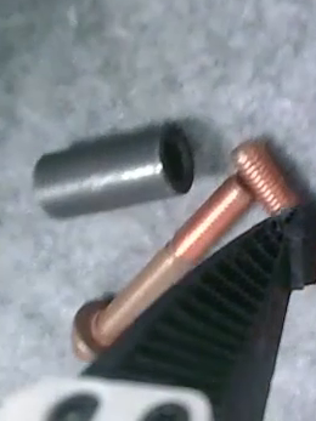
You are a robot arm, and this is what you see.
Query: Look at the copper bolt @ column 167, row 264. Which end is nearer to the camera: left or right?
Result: Right
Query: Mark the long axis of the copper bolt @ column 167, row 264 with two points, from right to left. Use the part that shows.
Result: column 246, row 187 and column 75, row 353
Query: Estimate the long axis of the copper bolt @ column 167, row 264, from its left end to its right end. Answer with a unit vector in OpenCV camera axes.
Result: [0.55, -0.59, -0.59]
